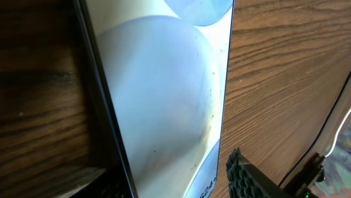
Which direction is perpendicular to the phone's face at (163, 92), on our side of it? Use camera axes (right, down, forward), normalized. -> (0.60, 0.34, -0.72)
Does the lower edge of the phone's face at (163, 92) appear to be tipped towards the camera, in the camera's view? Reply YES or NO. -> NO
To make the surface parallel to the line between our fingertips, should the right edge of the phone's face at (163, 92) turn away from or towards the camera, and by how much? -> Turn it towards the camera by 37°
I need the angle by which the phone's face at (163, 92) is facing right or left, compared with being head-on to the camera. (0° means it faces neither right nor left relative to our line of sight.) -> Right by 35°
